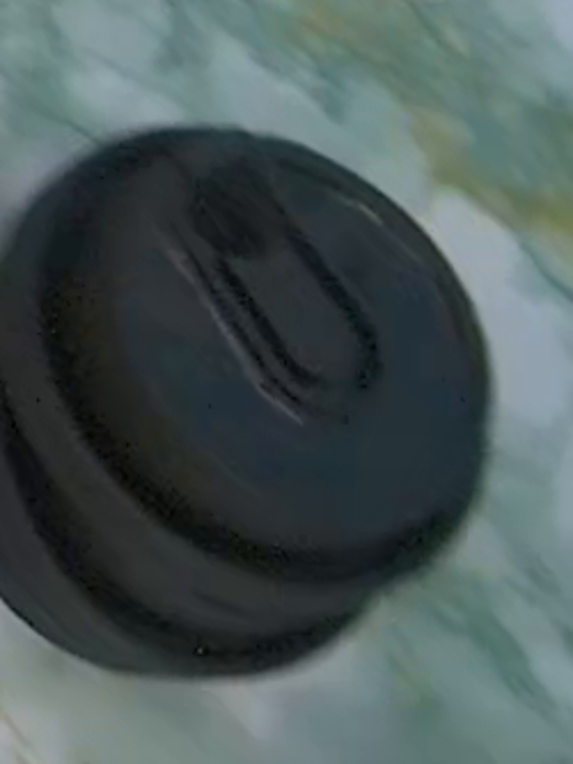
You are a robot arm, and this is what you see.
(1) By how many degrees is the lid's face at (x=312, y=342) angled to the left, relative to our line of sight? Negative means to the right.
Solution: -40
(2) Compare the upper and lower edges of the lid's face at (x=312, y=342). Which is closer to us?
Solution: lower
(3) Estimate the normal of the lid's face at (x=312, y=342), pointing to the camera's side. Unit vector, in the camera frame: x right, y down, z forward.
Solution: x=0.61, y=-0.26, z=-0.75
